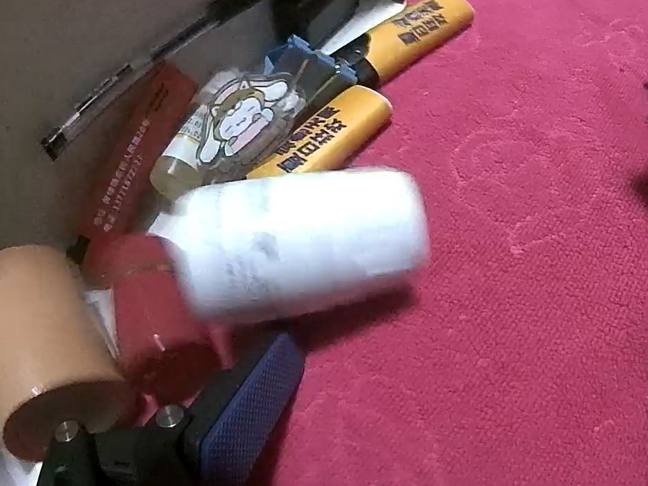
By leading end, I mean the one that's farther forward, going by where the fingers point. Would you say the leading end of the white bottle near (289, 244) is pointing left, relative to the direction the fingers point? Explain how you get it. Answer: Ends: right (426, 222); left (154, 266)
Axis, left to right (right, down, forward): (0.98, -0.16, -0.12)
Fingers: (0.33, -0.33, 0.88)
Result: No
